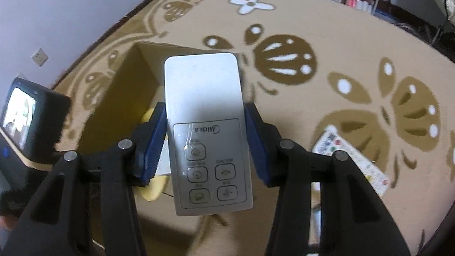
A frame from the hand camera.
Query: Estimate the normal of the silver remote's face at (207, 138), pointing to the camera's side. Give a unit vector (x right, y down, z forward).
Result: (0.11, -0.02, -0.99)
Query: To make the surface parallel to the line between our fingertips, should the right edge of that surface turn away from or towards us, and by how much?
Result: 0°
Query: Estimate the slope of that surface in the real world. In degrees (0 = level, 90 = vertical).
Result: 22°
